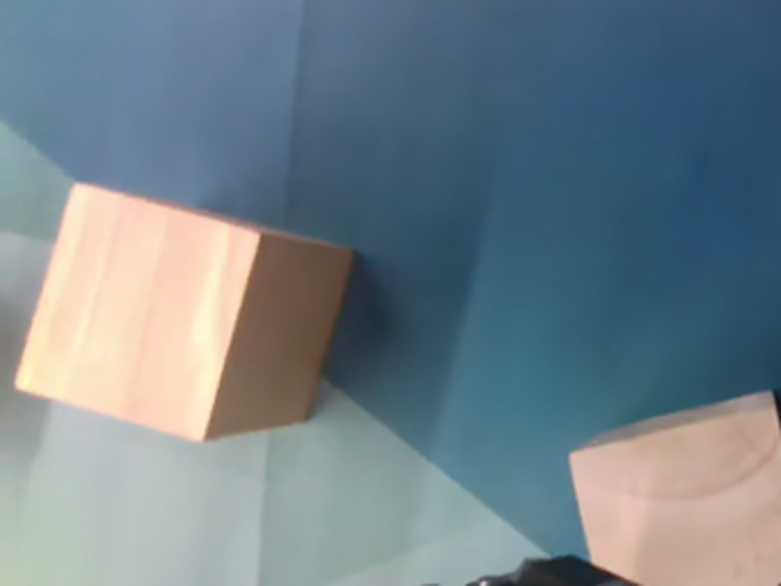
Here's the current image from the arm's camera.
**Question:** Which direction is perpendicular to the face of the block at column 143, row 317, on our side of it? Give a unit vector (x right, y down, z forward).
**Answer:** (-0.37, -0.05, -0.93)

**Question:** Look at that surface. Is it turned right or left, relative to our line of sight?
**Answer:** left

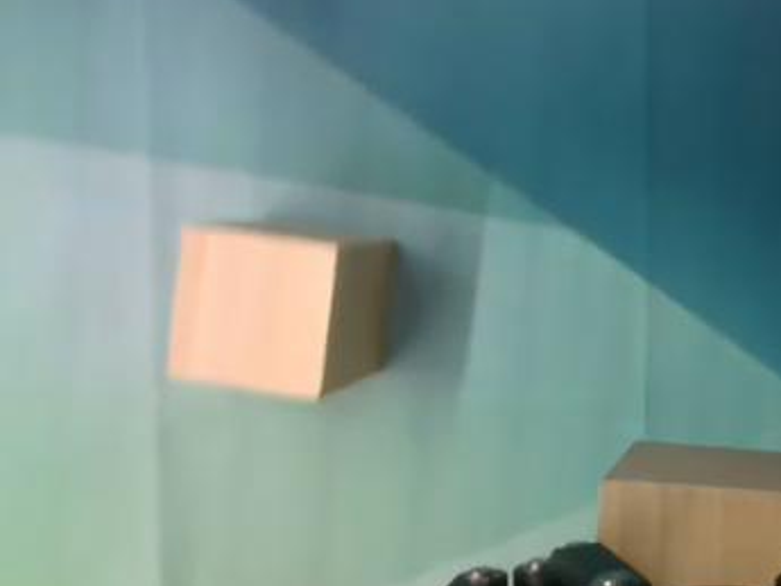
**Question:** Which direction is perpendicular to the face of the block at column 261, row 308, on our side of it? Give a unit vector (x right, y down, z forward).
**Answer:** (-0.33, 0.10, -0.94)

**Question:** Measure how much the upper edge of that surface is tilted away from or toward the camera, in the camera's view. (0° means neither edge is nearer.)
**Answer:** 7 degrees toward the camera

